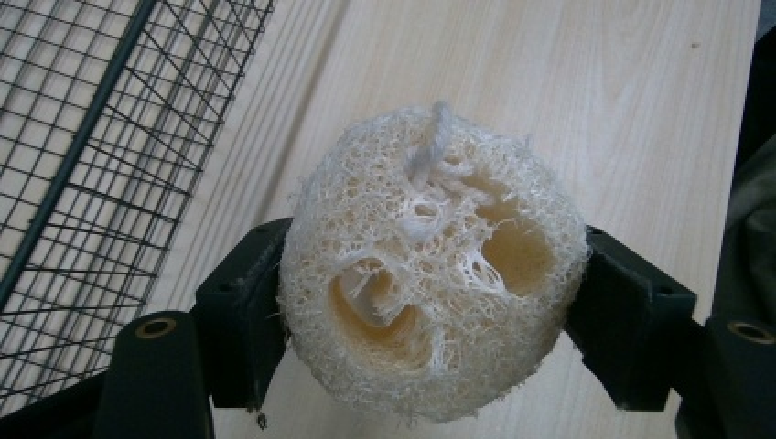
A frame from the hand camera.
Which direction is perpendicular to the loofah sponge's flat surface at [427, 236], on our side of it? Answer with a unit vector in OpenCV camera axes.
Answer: [0.10, -0.01, -0.99]
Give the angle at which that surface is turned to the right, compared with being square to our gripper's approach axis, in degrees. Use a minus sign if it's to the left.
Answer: 6
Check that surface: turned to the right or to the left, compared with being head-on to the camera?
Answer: right
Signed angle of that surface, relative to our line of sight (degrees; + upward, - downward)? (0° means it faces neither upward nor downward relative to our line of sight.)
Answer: -2
